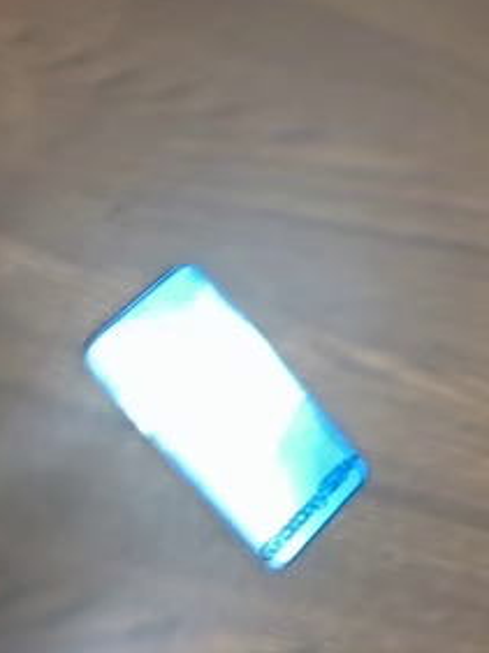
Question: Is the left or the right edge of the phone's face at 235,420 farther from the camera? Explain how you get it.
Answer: Normal (right, down, forward): [0.24, -0.11, -0.96]
Result: the right edge

